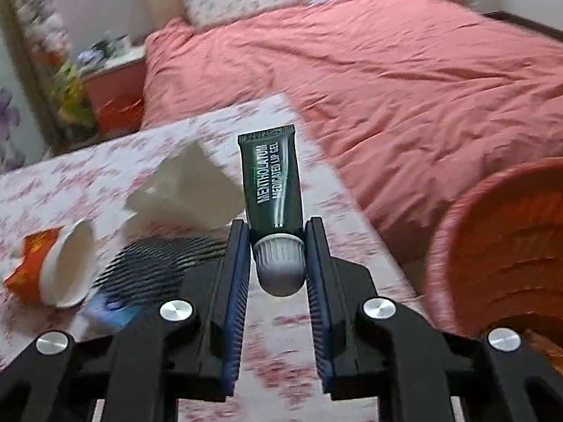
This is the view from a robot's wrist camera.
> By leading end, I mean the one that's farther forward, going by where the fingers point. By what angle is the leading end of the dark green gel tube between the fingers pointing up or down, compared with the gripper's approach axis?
36° up.
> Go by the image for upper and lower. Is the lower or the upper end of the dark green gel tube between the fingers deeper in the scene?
The upper end.
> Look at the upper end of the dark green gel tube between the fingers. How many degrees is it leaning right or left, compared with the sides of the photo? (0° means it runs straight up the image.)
7° left.
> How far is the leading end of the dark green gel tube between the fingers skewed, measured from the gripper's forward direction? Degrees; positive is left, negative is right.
8
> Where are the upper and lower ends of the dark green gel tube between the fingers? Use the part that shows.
<264, 127> and <286, 296>
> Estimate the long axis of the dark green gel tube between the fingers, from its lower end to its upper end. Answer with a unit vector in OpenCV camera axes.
(-0.12, -0.88, 0.47)
